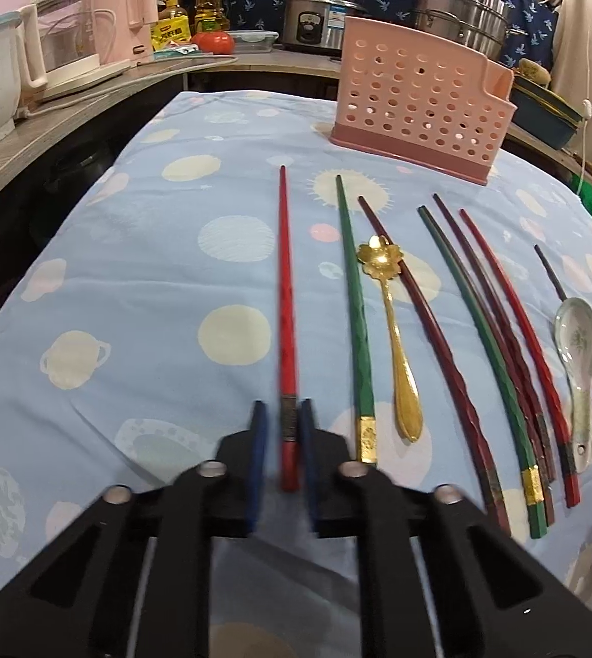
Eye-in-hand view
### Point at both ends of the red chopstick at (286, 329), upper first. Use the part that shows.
(282, 166) and (290, 491)

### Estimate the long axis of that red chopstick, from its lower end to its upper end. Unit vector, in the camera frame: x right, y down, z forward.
[-0.04, -0.83, 0.55]

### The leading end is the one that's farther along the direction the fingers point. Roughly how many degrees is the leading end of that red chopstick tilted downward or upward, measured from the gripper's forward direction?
41° up.

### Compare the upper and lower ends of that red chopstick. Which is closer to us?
Lower.

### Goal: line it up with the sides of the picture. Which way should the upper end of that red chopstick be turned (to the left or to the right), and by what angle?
Turn it 1° right.

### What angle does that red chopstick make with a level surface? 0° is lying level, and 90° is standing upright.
0°.

